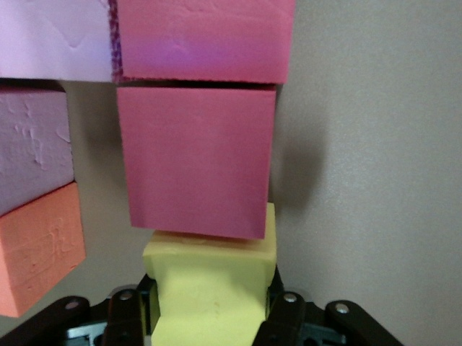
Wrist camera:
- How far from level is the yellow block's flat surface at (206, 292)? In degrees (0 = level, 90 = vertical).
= 4°.
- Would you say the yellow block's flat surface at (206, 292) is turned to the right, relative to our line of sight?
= No.
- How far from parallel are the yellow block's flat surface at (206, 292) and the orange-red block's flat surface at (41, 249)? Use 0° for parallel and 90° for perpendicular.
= 87°.
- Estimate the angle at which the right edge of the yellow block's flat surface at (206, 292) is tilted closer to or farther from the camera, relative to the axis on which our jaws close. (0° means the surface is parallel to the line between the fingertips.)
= Closer to the camera by 5°.
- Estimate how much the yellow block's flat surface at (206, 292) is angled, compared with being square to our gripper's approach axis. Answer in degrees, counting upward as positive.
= -13
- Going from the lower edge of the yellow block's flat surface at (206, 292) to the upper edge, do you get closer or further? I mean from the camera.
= Closer.
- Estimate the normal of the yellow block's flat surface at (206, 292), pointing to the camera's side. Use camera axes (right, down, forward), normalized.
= x=-0.09, y=0.30, z=-0.95
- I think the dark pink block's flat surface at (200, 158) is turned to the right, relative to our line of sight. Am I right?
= No.
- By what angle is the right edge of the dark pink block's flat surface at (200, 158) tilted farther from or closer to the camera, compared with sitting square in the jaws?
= Closer to the camera by 8°.
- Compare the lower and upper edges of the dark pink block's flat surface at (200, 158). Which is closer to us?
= The upper edge.
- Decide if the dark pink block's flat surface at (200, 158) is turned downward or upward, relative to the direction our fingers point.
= Downward.
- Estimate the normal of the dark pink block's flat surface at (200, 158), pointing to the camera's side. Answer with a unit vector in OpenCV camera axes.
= x=-0.15, y=0.31, z=-0.94
